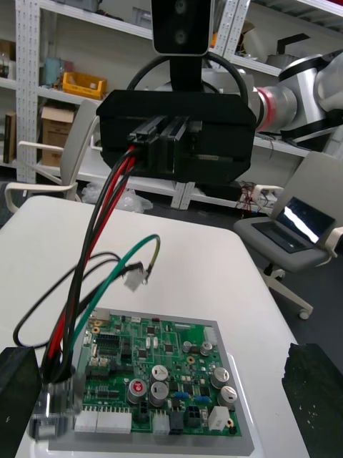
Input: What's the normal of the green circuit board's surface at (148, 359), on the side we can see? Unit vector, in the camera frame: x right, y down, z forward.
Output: [0.24, -0.86, -0.45]
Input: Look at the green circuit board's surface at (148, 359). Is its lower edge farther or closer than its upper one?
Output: Closer
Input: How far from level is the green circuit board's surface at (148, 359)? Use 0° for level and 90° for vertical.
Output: 0°
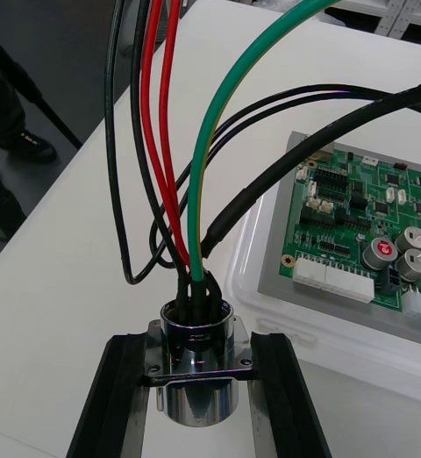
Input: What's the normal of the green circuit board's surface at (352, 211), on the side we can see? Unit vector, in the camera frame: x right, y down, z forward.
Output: [0.11, -0.52, -0.85]
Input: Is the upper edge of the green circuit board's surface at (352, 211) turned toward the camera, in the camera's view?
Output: No
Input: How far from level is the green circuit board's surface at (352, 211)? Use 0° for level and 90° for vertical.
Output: 3°
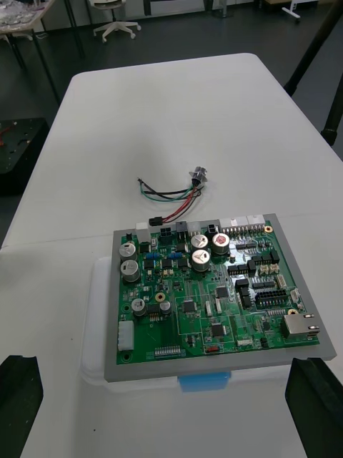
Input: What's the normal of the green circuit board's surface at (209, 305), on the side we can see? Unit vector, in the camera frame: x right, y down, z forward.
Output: [-0.08, -0.63, -0.77]
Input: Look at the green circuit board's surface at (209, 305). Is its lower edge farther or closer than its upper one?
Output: Closer
